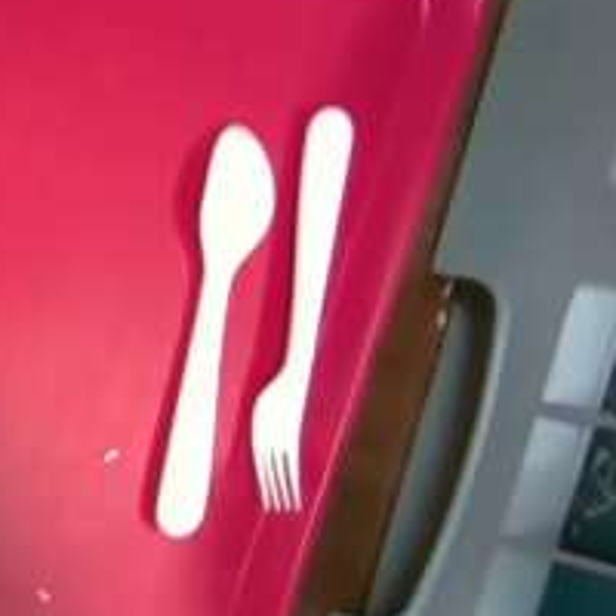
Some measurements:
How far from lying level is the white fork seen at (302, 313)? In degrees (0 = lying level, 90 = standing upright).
0 deg
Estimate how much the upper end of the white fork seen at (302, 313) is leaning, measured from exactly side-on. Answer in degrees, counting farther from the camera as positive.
1
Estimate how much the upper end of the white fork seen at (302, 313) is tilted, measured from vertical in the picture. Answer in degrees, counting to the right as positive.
10
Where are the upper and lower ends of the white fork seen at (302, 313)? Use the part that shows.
(338, 109) and (267, 509)
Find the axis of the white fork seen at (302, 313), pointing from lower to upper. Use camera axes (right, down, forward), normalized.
(0.14, -0.99, 0.02)
